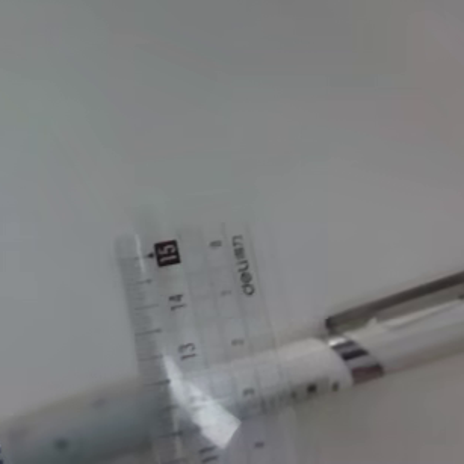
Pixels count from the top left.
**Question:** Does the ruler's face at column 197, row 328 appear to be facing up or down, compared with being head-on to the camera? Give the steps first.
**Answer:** Normal (right, down, forward): (0.22, -0.24, -0.95)
Result: up

